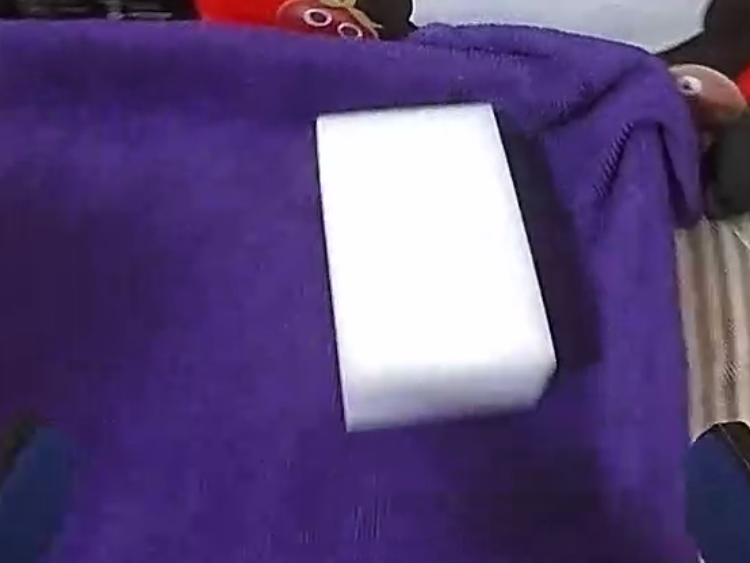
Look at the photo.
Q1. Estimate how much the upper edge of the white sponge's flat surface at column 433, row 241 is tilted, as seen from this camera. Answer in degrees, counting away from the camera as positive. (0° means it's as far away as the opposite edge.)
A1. 31

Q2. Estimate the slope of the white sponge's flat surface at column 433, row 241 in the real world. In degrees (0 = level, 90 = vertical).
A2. 1 degree

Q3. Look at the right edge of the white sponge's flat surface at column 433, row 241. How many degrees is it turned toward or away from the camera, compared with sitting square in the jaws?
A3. toward the camera by 1 degree

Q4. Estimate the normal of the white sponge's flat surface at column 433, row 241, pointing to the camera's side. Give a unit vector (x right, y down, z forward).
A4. x=-0.01, y=-0.47, z=-0.88

